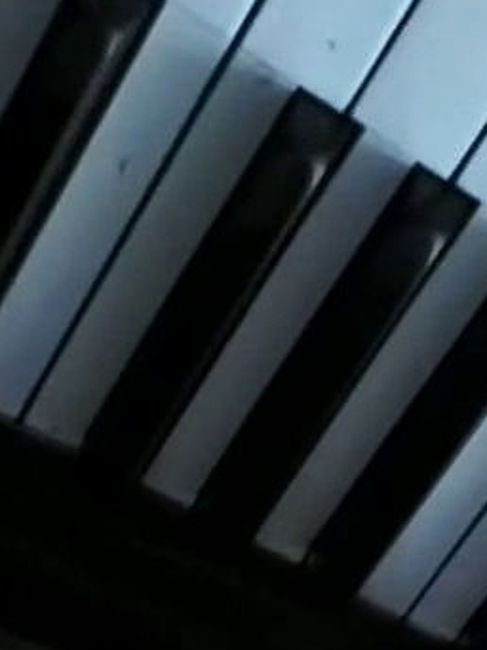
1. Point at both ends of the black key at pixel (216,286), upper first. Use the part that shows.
(327,104) and (105,471)
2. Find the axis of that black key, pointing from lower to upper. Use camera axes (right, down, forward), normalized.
[0.46, -0.76, -0.46]
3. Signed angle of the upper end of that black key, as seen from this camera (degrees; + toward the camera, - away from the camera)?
28
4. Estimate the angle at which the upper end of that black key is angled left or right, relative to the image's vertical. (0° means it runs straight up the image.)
right by 31 degrees
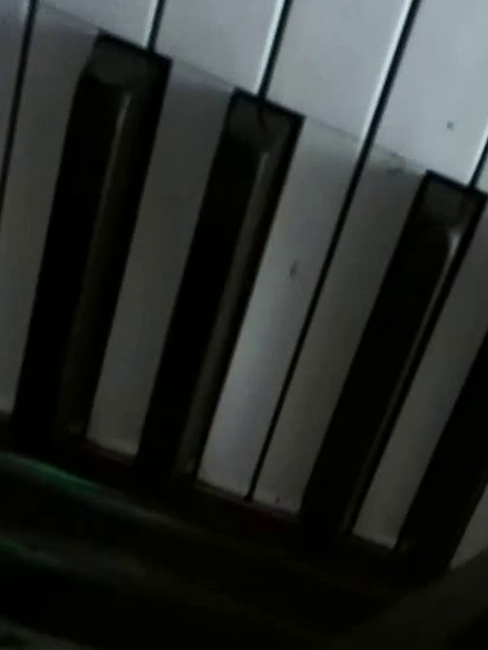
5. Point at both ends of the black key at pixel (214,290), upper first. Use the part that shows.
(267,101) and (161,480)
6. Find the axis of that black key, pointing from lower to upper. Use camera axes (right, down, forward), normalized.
[0.24, -0.83, -0.50]
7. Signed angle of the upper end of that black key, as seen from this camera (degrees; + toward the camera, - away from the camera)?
30
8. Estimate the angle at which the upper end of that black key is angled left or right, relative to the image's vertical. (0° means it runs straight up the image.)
right by 16 degrees
